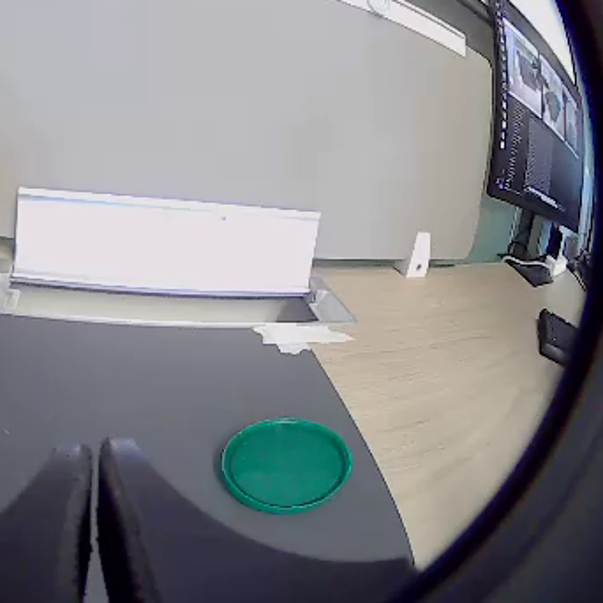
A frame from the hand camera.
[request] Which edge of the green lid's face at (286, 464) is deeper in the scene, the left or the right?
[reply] the right edge
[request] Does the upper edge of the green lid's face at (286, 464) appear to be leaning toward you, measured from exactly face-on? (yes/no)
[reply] no
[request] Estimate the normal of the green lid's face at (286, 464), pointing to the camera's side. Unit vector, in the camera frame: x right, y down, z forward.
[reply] x=0.22, y=-0.87, z=-0.45
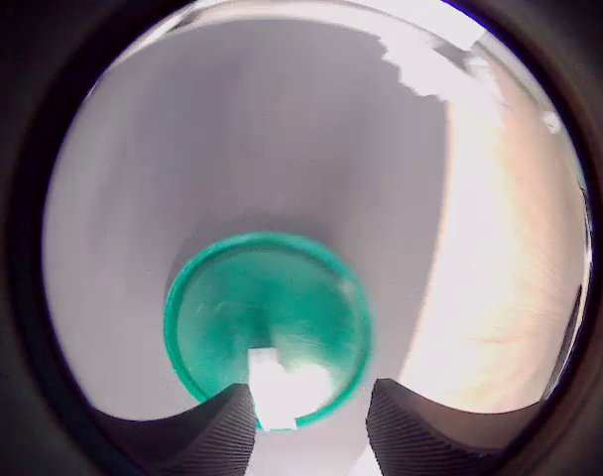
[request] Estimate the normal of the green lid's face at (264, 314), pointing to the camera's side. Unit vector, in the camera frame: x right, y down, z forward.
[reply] x=0.08, y=-0.02, z=-1.00
